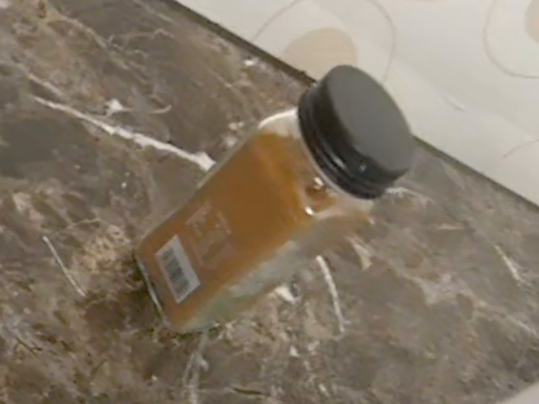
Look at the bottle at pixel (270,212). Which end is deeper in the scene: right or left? The left end
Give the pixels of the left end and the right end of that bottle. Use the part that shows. (157,310) and (396,103)
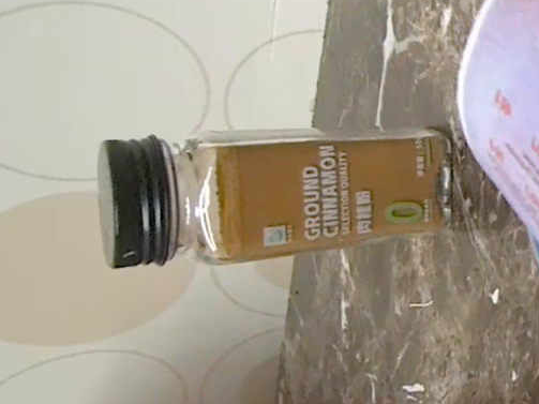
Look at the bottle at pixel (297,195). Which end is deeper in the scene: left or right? The right end
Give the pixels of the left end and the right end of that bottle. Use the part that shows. (100,211) and (453,181)
